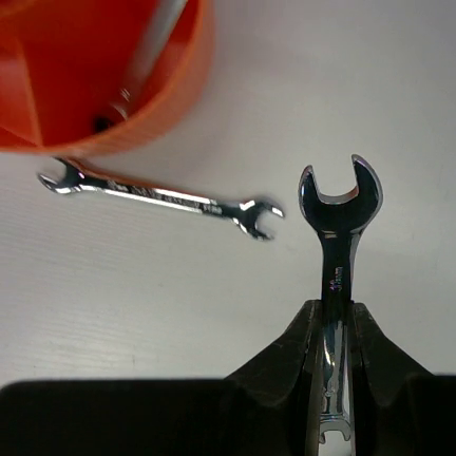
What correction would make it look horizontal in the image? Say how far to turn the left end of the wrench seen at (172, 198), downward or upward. turn it down by 12°
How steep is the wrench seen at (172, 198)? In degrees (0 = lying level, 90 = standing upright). 1°
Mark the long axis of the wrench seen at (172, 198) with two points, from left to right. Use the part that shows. (39, 169) and (282, 222)
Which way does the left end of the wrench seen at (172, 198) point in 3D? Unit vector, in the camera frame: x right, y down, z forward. (-0.98, -0.21, 0.01)
